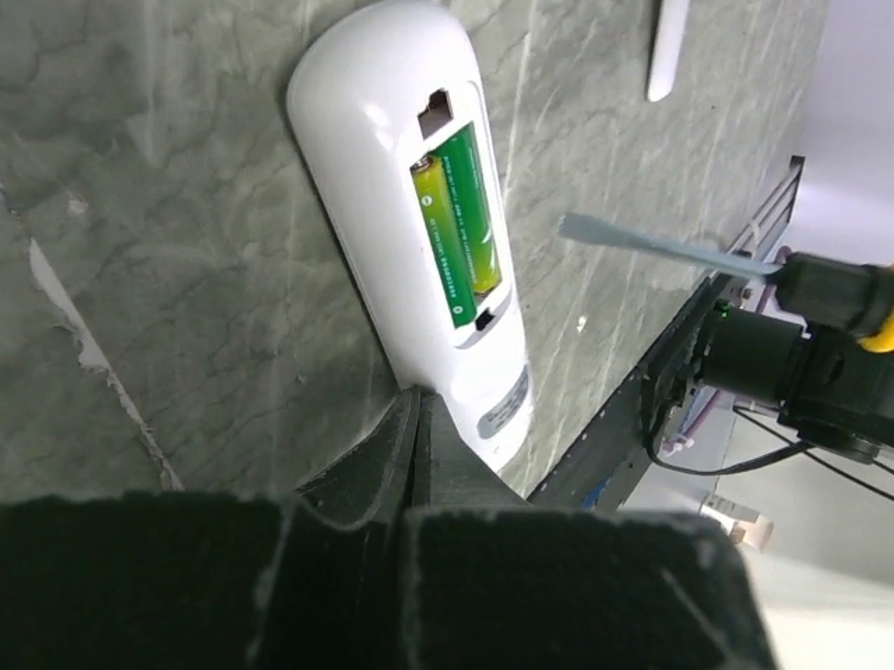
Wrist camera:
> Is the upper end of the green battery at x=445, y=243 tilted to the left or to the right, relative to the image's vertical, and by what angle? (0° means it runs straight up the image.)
14° left
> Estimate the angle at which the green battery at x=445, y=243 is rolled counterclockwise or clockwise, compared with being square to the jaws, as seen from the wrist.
13° CCW
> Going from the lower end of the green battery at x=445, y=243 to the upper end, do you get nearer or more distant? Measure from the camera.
nearer
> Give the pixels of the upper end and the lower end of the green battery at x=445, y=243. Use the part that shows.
x=423, y=157 and x=466, y=324
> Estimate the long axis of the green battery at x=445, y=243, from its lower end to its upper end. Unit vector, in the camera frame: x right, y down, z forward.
[-0.21, -0.73, -0.66]
